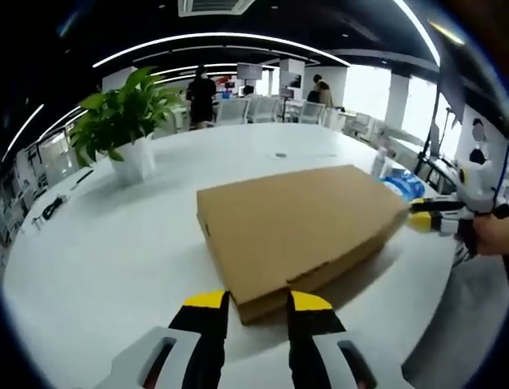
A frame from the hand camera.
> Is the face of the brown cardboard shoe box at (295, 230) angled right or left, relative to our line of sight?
right
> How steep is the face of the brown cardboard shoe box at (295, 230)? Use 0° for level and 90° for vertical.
10°
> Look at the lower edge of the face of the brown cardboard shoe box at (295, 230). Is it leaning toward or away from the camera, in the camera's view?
toward
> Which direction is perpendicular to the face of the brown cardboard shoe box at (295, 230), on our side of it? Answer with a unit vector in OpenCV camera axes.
x=0.15, y=-0.75, z=-0.65
